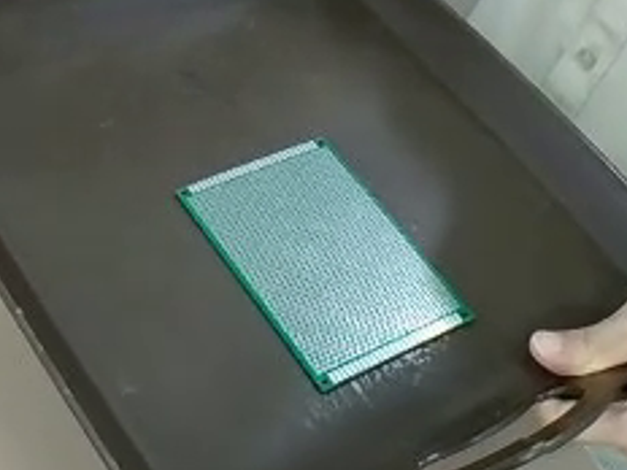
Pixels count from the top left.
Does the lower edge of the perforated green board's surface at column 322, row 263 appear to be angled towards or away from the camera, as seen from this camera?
Towards.
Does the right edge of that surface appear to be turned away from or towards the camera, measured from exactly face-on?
Away.
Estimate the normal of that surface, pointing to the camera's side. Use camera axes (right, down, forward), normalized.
(0.19, -0.62, -0.76)
